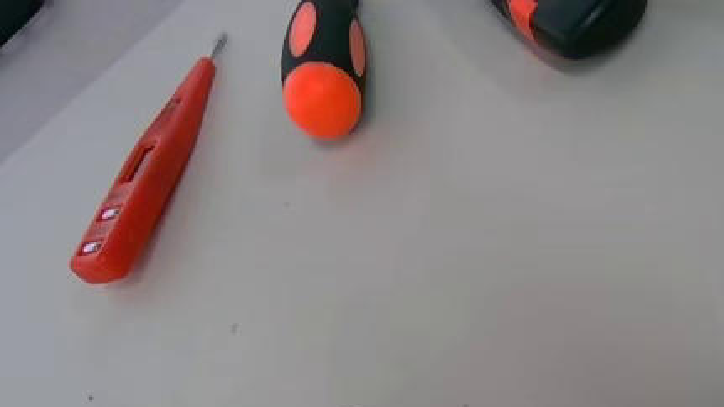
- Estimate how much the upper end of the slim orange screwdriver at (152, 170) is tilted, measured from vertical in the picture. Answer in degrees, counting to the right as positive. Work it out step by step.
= Ends: upper (213, 55); lower (92, 285)
Result: 28
